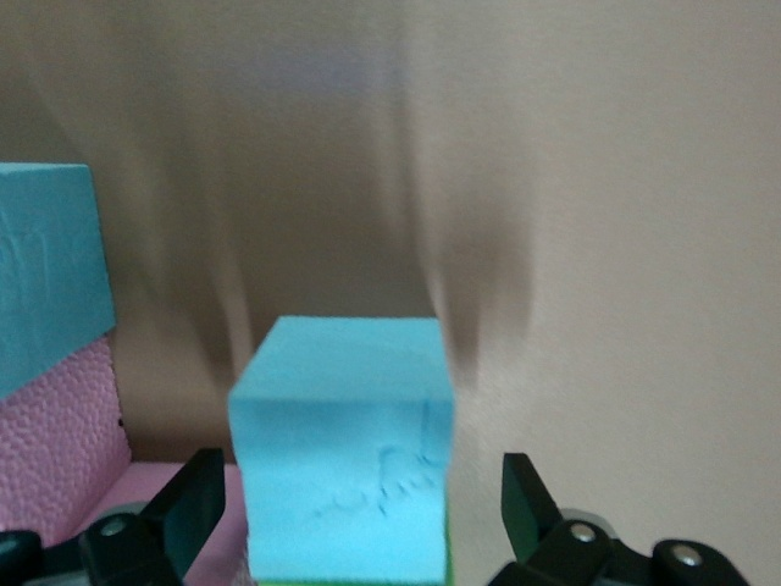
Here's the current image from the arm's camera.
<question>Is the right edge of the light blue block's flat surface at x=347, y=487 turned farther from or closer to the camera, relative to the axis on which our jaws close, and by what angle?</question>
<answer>0°.</answer>
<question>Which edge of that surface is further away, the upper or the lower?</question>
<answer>Lower.</answer>
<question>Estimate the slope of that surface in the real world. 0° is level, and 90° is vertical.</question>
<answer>2°.</answer>
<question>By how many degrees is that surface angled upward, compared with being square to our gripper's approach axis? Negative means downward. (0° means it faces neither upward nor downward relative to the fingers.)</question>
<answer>-11</answer>
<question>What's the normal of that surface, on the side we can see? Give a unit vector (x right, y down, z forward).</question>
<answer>(0.00, 0.27, -0.96)</answer>
